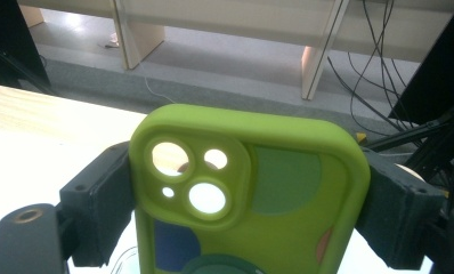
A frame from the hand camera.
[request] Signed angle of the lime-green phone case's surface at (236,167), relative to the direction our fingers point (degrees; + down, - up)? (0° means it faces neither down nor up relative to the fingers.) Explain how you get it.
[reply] Normal (right, down, forward): x=-0.08, y=0.34, z=-0.94
Fingers: x=-0.06, y=-0.31, z=0.95
Result: 2
